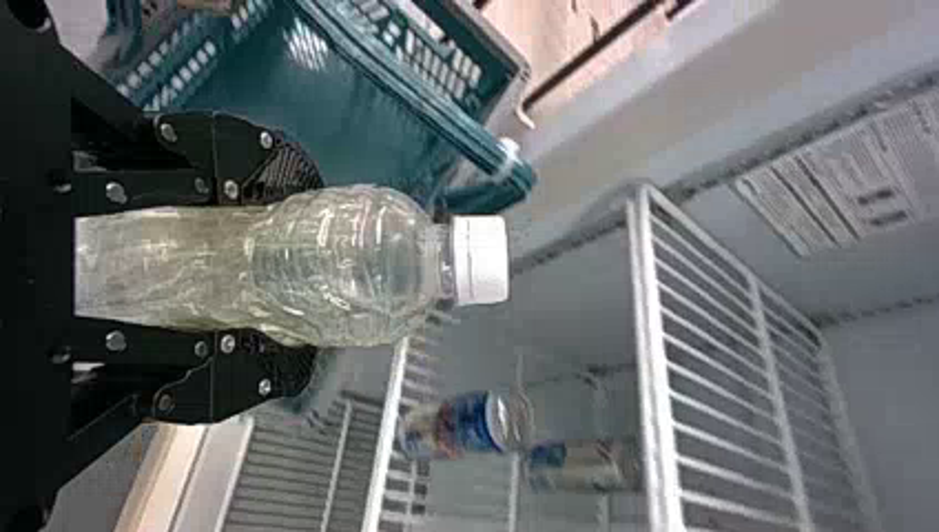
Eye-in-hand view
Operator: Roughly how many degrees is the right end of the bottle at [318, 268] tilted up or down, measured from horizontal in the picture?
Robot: up by 2°
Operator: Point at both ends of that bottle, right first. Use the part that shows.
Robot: [507, 261] and [74, 278]
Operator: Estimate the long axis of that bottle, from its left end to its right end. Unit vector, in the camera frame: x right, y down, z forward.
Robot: x=0.97, y=-0.04, z=0.22
